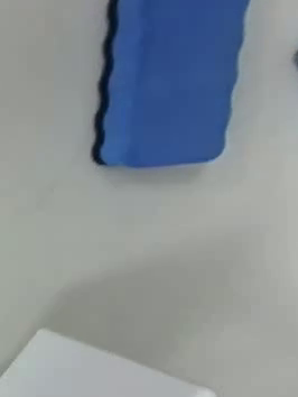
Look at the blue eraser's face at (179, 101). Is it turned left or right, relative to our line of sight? Right.
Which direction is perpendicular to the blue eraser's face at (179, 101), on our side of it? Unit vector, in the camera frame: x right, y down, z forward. (0.60, 0.10, -0.79)
